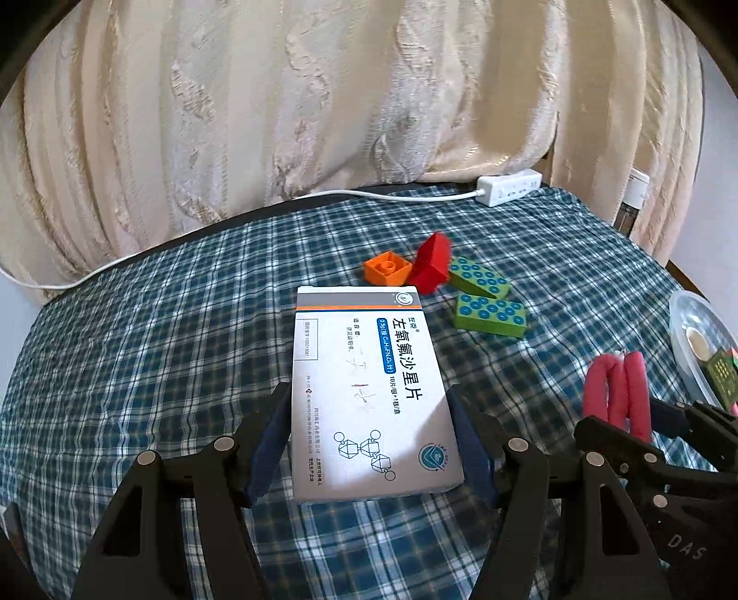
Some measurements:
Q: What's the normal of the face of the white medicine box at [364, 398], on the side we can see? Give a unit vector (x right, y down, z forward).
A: x=0.12, y=-0.67, z=-0.73
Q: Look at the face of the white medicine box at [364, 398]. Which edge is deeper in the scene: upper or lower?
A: The upper edge
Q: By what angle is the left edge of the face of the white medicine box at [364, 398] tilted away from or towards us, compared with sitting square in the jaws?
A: 6° towards us
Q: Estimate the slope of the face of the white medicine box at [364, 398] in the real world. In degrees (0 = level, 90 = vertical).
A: 11°
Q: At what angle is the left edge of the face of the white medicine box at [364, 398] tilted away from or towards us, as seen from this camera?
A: 7° towards us
